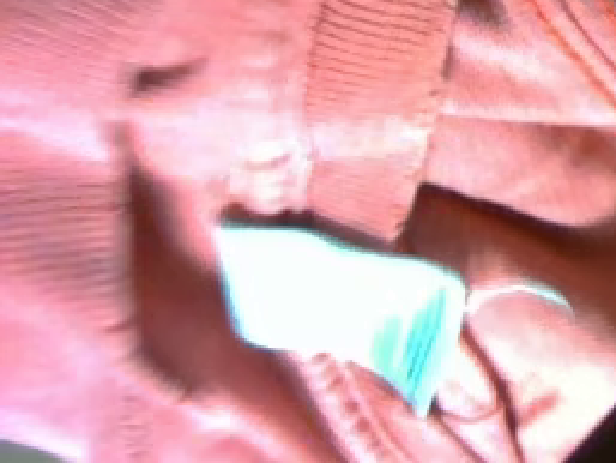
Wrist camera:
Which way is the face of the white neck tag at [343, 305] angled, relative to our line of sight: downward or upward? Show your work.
Normal (right, down, forward): (-0.35, 0.69, -0.63)
Result: Downward

